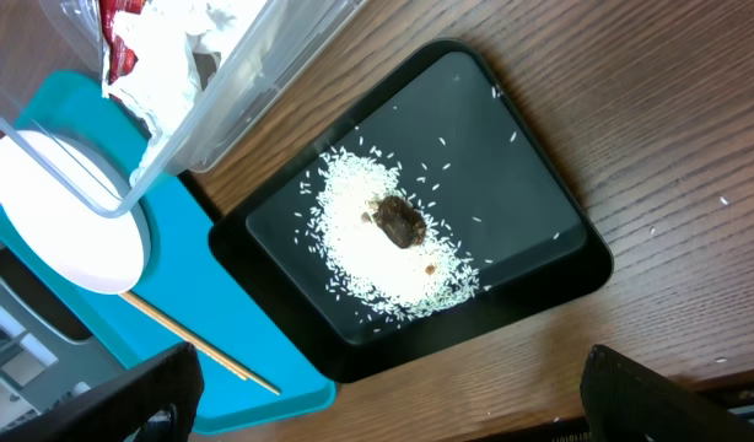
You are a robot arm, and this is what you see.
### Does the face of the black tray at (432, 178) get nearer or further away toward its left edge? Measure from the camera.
further away

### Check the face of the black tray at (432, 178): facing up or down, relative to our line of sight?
down

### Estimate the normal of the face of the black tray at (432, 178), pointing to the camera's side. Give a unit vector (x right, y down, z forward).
x=-0.31, y=0.44, z=-0.84

